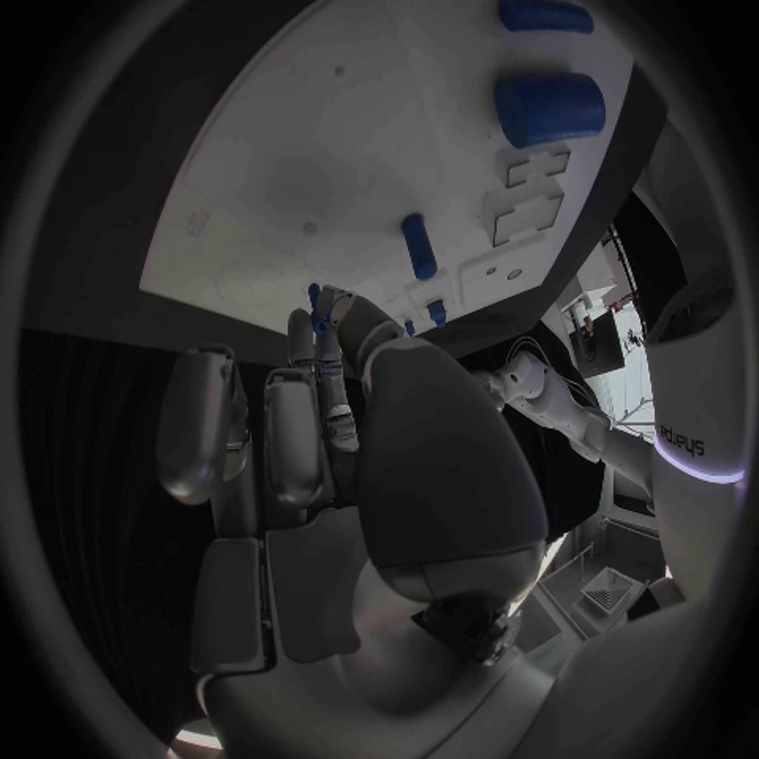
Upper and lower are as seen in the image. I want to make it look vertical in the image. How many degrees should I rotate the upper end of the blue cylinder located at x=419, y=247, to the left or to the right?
turn it 17 deg to the right
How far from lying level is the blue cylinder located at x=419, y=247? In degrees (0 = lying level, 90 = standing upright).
88 deg
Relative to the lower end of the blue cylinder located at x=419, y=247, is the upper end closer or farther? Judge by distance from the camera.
farther
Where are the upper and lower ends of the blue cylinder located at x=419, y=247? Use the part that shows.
x=409, y=216 and x=428, y=278
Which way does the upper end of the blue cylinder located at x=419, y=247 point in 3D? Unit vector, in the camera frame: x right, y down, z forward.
x=-0.23, y=-0.96, z=0.12
